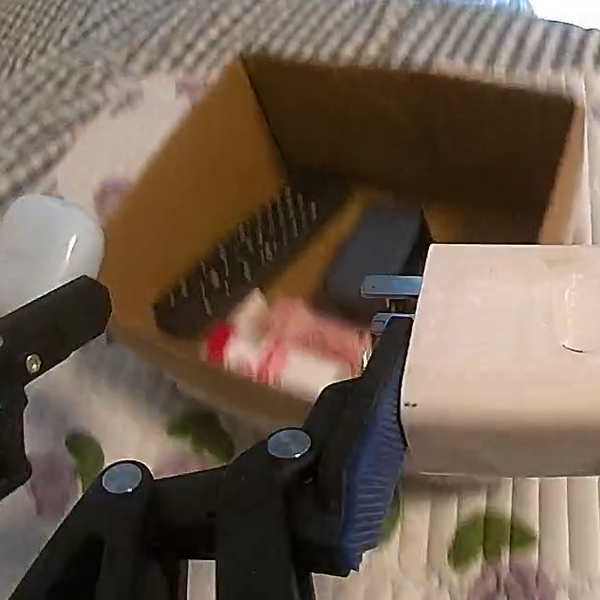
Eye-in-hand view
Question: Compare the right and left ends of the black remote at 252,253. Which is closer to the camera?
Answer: Left.

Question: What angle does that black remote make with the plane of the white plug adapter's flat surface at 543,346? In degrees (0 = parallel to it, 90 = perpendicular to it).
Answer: 0 deg.

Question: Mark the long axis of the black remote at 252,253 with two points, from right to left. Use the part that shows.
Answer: 343,174 and 165,334

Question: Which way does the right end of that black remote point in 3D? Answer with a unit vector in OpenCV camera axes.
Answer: [0.67, -0.66, 0.36]

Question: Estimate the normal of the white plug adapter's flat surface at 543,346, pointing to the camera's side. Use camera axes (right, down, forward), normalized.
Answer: [-0.27, -0.66, -0.71]

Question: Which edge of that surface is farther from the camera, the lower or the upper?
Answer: Upper.

